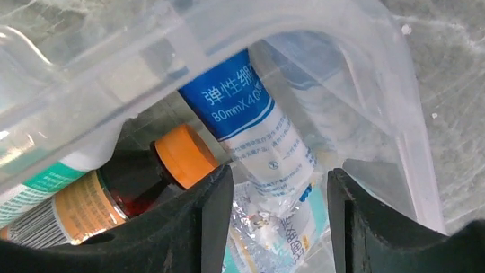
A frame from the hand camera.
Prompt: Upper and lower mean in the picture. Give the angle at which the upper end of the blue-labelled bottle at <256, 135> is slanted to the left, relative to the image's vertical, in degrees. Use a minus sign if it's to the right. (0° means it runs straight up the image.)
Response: 34

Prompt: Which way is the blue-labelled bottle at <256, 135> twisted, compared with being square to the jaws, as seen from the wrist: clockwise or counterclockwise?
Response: Counterclockwise.

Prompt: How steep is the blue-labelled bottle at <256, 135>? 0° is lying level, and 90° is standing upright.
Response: 2 deg.

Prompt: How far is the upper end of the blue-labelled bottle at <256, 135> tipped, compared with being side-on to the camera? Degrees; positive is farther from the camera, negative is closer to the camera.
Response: -34

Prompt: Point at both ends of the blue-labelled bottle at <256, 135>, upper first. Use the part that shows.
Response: <211, 68> and <300, 199>

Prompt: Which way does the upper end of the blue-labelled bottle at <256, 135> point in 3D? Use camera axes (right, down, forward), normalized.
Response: [-0.49, -0.69, -0.52]

